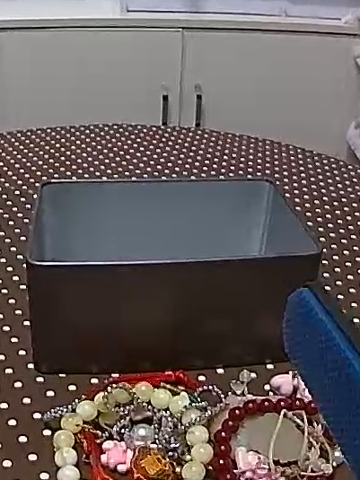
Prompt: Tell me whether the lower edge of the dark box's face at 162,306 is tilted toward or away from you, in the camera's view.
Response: away from me

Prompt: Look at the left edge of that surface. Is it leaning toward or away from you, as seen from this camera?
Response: toward me

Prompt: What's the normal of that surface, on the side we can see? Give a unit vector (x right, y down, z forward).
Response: (0.17, 0.49, -0.86)

